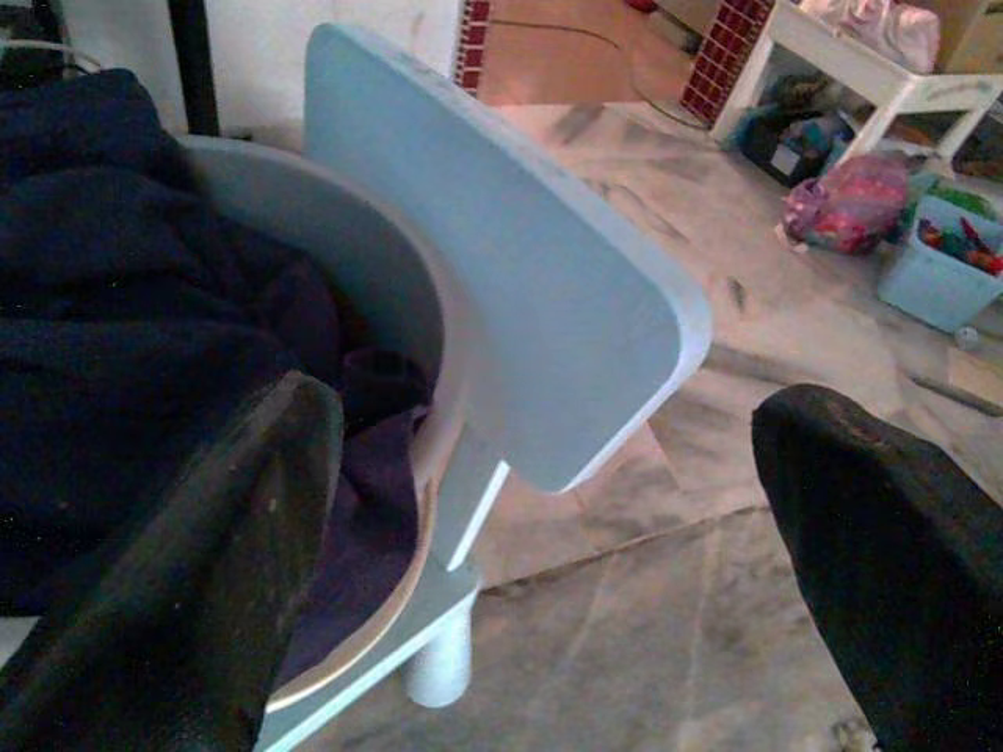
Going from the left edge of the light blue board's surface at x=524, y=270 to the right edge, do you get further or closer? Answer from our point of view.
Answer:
Closer
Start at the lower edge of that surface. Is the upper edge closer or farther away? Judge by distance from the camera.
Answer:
Closer
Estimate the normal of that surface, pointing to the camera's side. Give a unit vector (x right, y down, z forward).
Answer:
[-0.70, 0.28, -0.65]
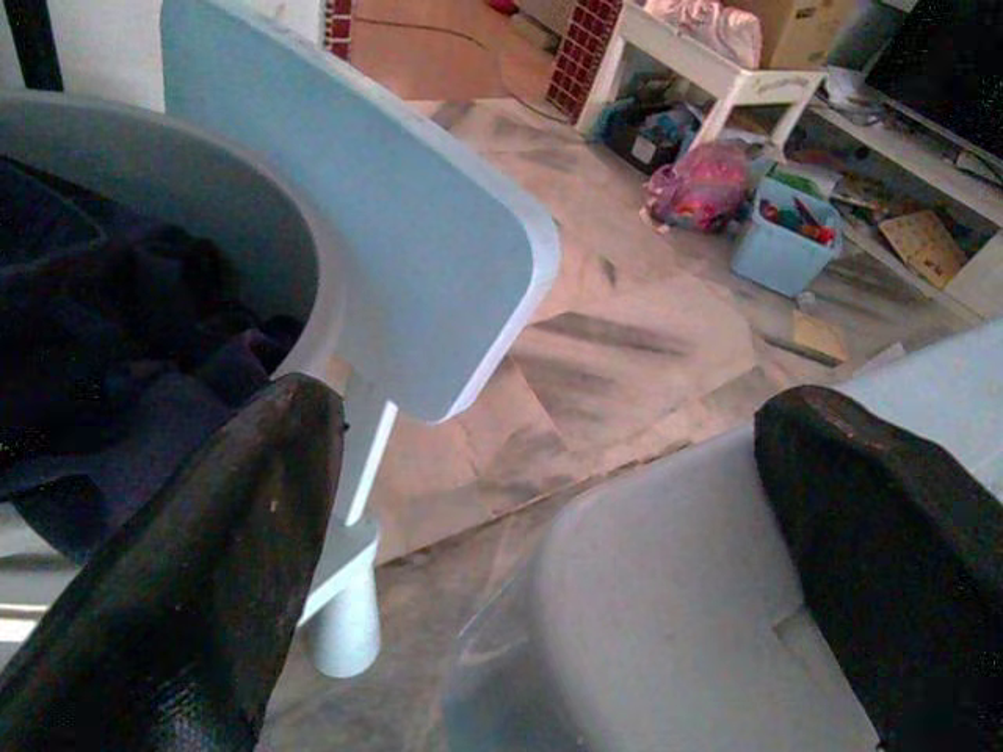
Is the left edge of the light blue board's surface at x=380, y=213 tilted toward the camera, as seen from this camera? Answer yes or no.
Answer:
No
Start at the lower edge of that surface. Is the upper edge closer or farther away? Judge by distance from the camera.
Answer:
Closer
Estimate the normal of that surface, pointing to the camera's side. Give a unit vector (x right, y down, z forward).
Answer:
[-0.56, 0.32, -0.76]
